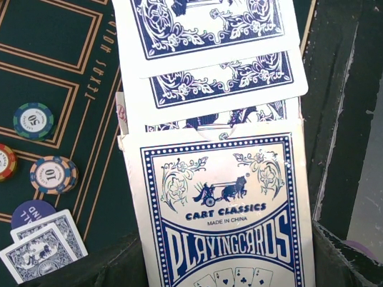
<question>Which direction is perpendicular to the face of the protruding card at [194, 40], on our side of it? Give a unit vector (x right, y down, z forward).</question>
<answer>[-0.05, -0.08, -1.00]</answer>
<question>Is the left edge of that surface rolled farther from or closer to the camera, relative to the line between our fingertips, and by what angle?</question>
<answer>closer by 7°</answer>
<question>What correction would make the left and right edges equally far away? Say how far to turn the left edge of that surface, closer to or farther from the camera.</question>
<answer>turn it closer to the camera by 2°</answer>
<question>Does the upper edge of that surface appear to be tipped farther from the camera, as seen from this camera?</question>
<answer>yes</answer>
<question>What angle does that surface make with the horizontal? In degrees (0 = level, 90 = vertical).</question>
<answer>5°</answer>
